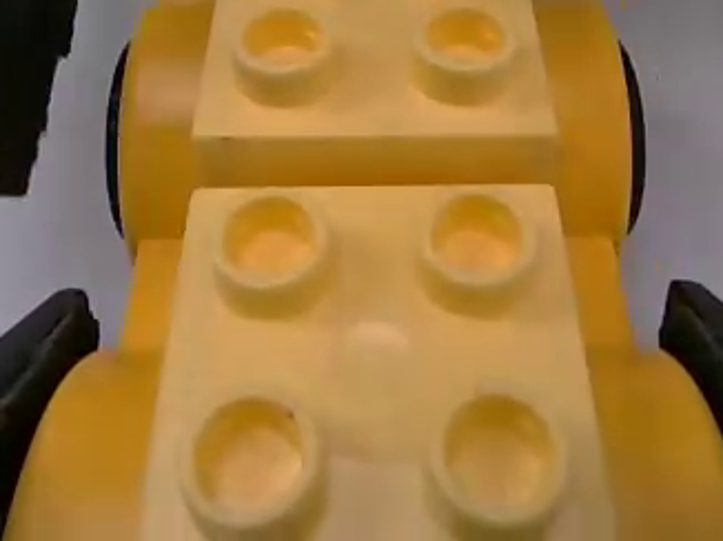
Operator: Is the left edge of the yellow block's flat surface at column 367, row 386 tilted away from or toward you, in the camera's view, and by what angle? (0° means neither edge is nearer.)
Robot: Away by 1 degree
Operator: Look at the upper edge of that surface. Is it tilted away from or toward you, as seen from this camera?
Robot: Away
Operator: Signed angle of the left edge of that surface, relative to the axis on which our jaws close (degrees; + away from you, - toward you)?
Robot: 0
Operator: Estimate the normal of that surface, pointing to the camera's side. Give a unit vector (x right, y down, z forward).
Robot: x=-0.02, y=-0.47, z=-0.88
